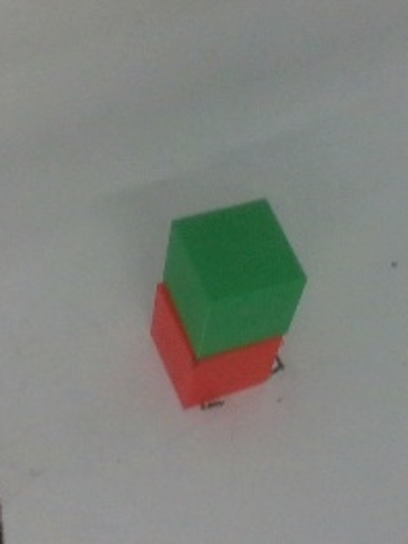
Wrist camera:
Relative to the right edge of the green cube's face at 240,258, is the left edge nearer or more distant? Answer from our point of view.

Nearer.

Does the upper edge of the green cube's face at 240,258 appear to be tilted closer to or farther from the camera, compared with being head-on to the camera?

Farther from the camera.

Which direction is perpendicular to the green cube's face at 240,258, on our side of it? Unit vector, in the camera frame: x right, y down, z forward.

(0.11, -0.50, -0.86)

